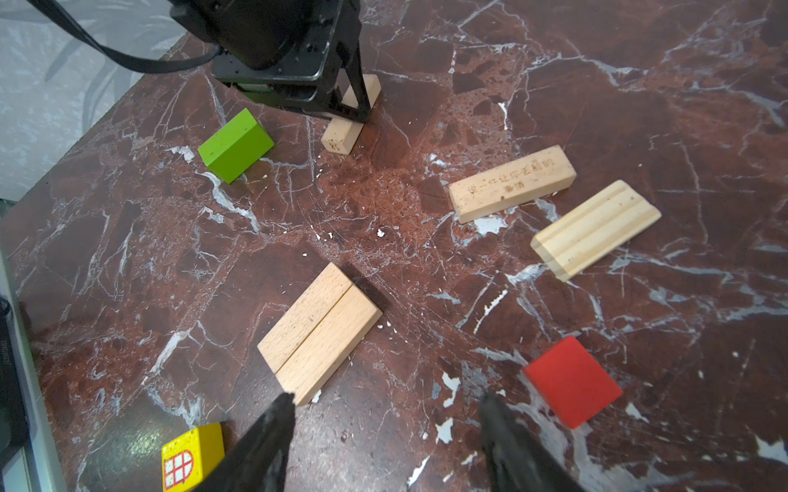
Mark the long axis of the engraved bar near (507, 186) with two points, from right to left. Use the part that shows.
(573, 161) and (452, 207)

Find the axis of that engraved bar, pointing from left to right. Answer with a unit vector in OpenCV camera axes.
(0.94, -0.32, -0.11)

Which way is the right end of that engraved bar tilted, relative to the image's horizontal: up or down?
up

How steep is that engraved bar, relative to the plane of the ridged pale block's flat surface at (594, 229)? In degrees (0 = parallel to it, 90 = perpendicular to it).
0°

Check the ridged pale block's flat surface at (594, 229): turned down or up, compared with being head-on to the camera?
up

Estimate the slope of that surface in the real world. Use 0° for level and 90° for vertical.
0°

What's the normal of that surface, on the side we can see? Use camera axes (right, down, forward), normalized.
(-0.24, -0.38, -0.89)

